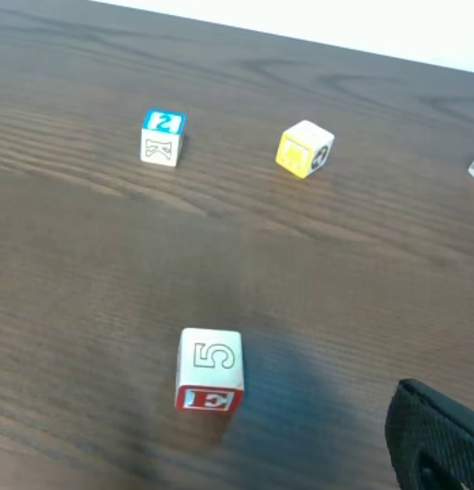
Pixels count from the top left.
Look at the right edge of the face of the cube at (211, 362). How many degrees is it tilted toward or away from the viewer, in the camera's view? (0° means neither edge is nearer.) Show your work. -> Normal (right, down, forward): (0.15, -0.63, -0.76)
Result: 7° away
